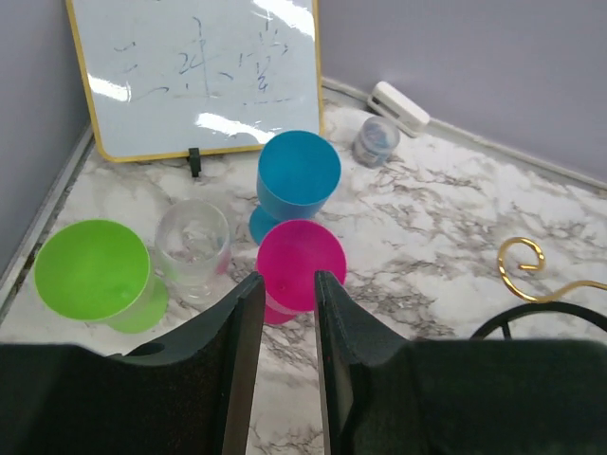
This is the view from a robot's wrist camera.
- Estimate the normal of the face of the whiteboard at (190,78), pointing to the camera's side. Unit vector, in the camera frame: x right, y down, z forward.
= (0.33, 0.22, -0.92)
